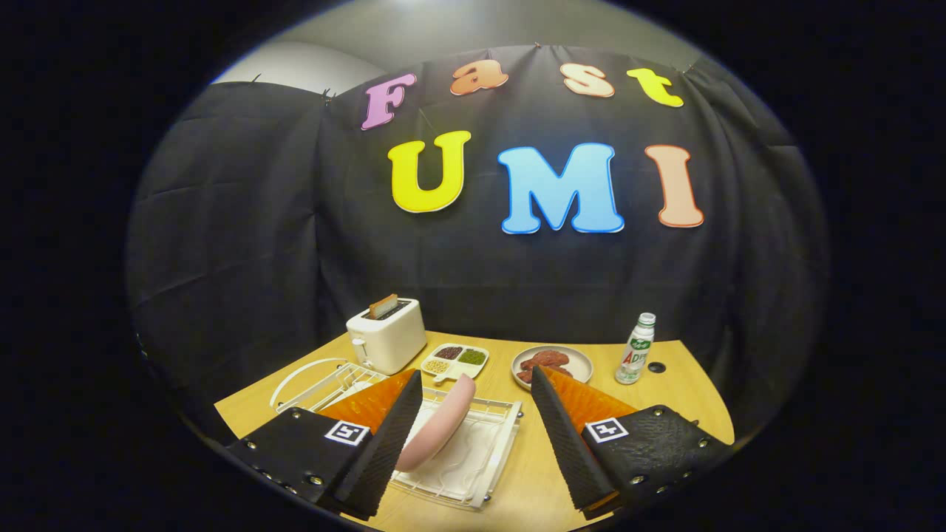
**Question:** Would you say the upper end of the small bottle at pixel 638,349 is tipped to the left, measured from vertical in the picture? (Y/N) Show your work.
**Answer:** Ends: upper 648,312; lower 624,384
Result: N

